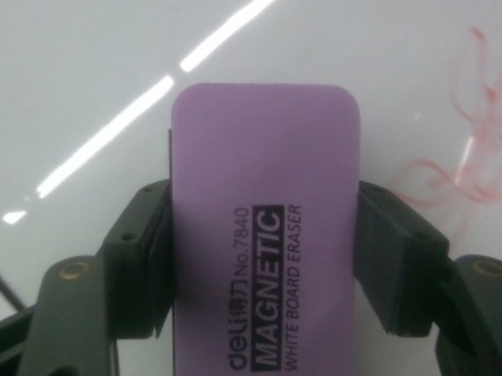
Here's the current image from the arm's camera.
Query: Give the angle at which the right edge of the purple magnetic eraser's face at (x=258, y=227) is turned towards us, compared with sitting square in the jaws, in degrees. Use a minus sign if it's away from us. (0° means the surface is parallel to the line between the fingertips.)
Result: -1
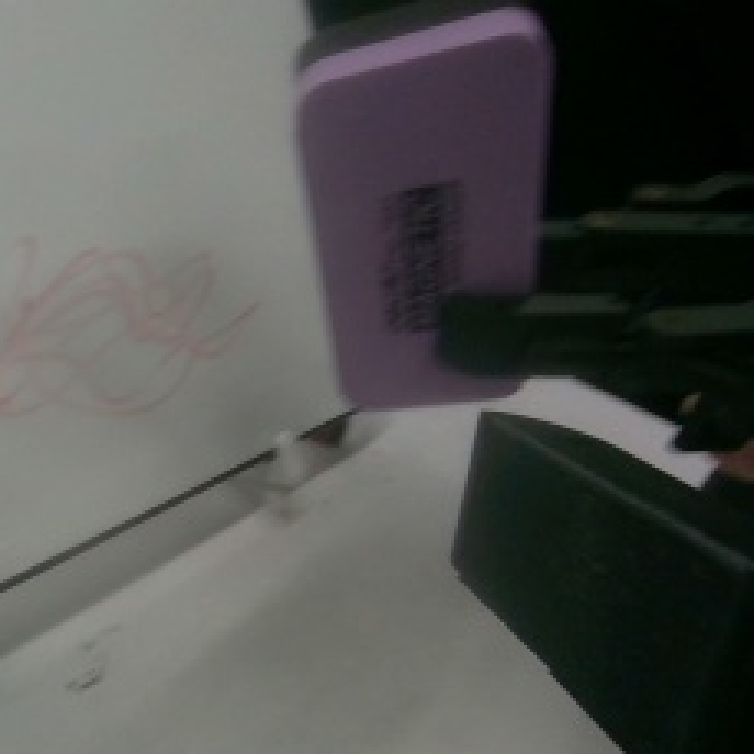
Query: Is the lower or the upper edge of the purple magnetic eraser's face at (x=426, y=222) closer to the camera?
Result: The upper edge
